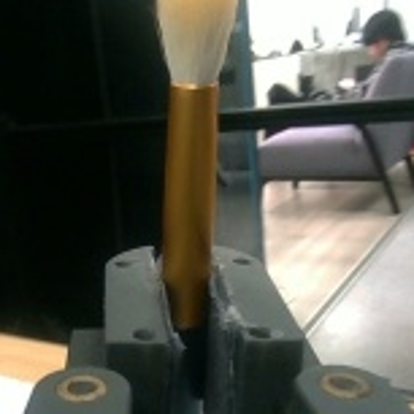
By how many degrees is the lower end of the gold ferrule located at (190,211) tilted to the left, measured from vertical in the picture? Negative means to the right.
4
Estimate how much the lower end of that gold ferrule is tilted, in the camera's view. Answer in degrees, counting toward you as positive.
-6
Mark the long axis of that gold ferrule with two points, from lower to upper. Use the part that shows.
(182,328) and (197,84)
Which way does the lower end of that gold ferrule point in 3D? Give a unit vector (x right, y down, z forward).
x=-0.06, y=0.99, z=0.08
